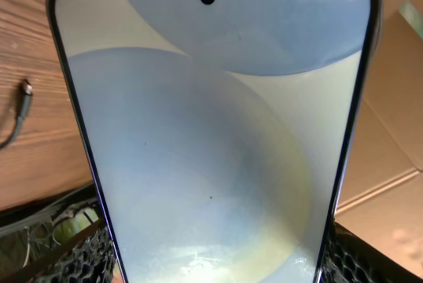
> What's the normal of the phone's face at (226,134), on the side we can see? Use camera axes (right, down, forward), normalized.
x=-0.09, y=0.39, z=-0.92
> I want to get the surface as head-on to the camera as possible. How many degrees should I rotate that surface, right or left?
turn it right by 2 deg
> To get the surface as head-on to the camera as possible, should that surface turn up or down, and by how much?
turn it up by 21 deg
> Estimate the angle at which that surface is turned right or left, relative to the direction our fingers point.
left by 2 deg
